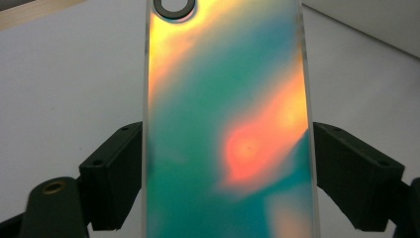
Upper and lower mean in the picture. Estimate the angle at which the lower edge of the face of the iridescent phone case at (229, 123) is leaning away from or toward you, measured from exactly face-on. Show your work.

Normal (right, down, forward): x=0.04, y=-0.14, z=-0.99
Result: 7° toward

